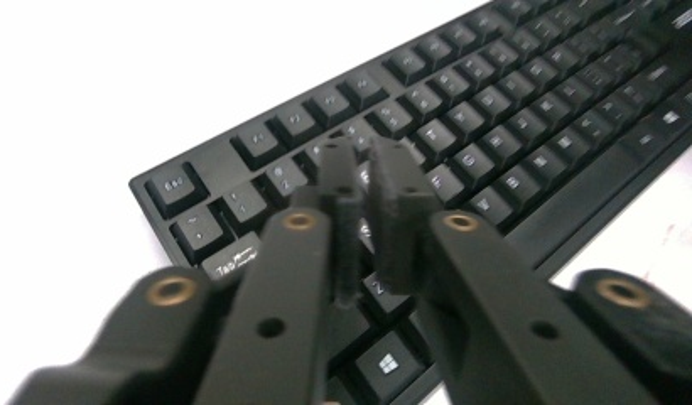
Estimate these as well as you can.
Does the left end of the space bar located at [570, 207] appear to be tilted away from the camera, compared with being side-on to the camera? no
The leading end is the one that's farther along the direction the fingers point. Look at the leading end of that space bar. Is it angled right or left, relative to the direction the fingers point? right
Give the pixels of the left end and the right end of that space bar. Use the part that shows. [517, 253] and [632, 153]
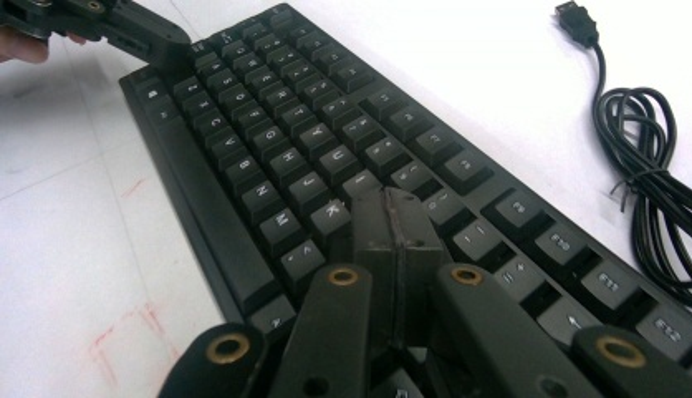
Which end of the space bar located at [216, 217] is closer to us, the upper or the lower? lower
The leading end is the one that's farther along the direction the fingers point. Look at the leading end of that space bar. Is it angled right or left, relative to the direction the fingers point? left
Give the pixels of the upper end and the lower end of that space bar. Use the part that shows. [165, 122] and [263, 306]
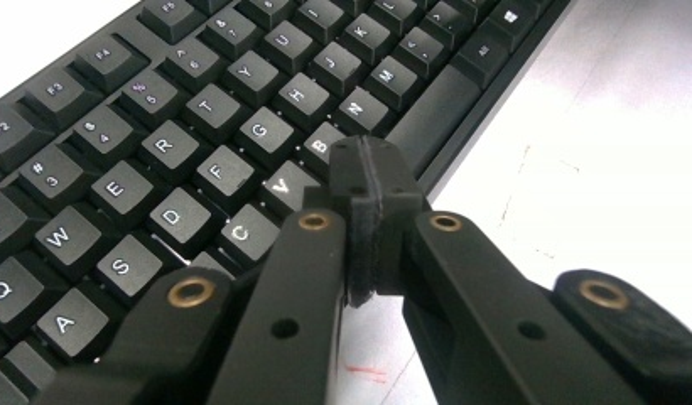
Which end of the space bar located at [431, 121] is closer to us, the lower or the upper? lower
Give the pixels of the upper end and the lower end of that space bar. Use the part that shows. [467, 75] and [398, 164]
